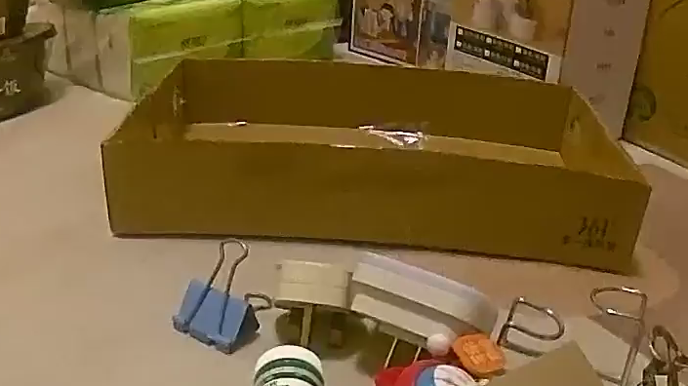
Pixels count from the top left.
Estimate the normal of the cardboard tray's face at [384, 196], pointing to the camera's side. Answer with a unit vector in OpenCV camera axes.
(-0.03, 0.42, -0.91)
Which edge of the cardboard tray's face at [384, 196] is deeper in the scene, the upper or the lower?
lower
